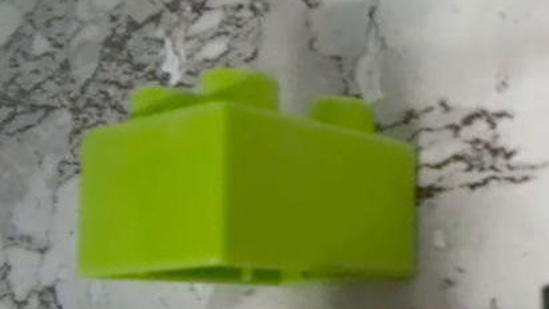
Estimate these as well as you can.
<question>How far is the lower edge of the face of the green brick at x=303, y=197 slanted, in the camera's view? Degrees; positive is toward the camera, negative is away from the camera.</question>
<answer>6</answer>
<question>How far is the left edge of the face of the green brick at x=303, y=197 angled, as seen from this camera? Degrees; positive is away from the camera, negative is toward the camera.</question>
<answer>-34</answer>
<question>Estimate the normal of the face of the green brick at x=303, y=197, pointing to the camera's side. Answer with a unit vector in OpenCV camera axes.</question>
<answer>[0.54, -0.11, -0.83]</answer>
